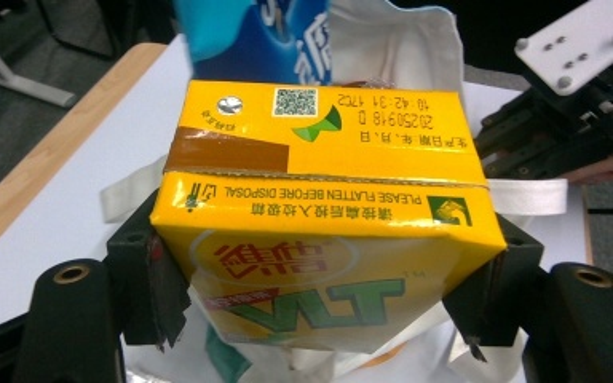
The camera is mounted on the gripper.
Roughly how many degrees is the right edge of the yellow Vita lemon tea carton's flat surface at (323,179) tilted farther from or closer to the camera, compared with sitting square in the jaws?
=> 1 degree closer to the camera.
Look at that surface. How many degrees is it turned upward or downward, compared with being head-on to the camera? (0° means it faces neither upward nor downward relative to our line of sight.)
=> 30 degrees upward.
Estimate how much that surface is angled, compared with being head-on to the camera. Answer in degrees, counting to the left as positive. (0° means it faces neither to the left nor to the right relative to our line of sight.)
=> -7
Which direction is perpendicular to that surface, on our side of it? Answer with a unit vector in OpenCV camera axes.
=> (0.06, -0.47, -0.88)
